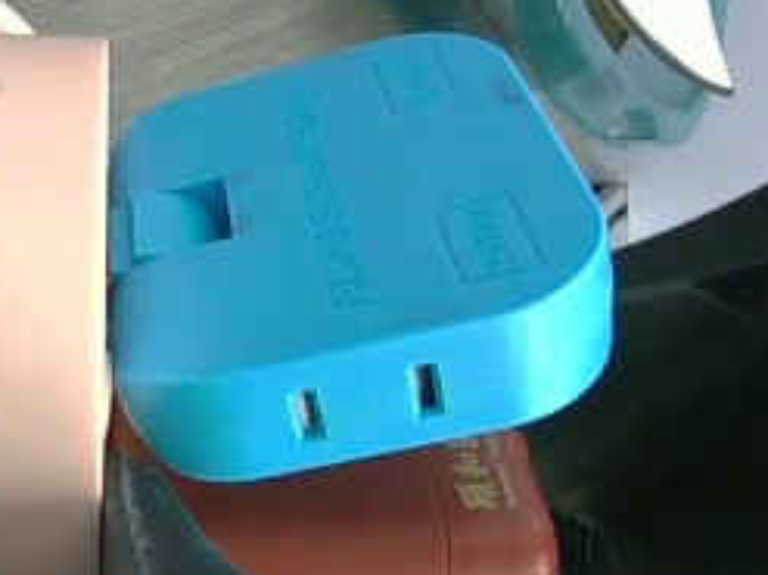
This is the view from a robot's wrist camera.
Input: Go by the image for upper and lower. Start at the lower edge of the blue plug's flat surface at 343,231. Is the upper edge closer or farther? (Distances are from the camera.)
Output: farther
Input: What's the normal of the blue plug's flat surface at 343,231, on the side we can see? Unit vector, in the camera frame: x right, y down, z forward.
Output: x=-0.11, y=-0.75, z=-0.65
